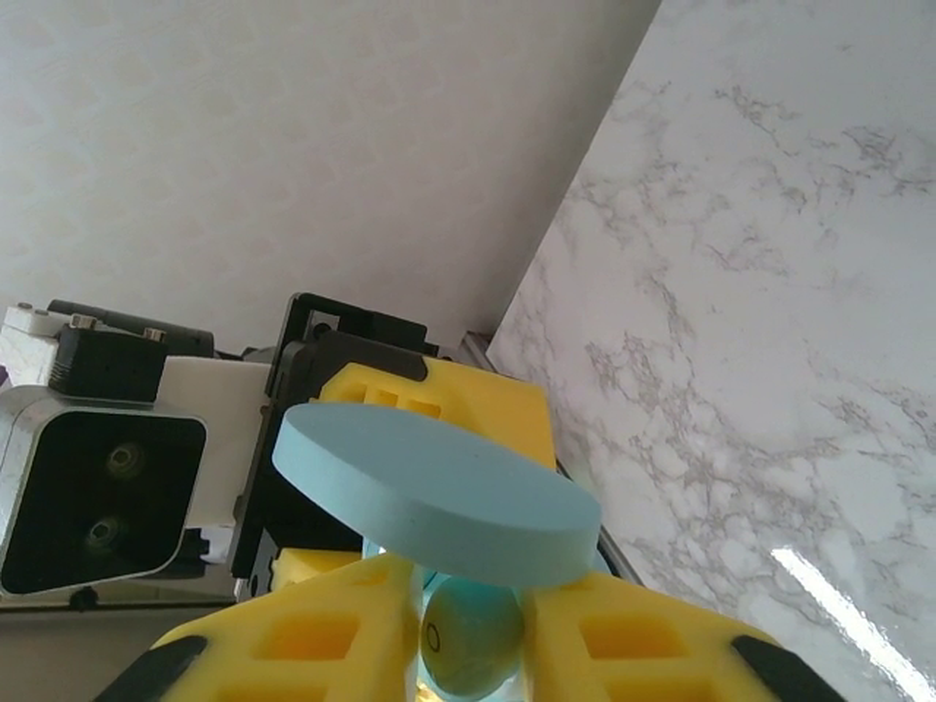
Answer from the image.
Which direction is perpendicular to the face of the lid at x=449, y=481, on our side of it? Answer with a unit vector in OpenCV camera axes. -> x=0.22, y=-0.96, z=-0.16
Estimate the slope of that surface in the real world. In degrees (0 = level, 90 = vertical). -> 86°
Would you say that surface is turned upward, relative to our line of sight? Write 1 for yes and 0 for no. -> 1
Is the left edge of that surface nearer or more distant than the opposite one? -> nearer
